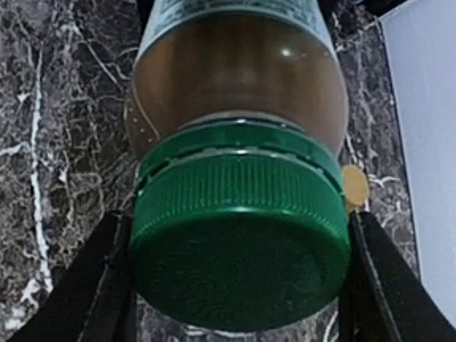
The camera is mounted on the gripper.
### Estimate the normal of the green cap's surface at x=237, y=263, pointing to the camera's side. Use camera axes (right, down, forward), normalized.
(-0.01, 0.66, -0.75)

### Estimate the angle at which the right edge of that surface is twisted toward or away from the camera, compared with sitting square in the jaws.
Away by 1 degree.

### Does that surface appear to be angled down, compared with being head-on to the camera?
Yep.

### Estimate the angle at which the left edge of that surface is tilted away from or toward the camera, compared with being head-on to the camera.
0 degrees.

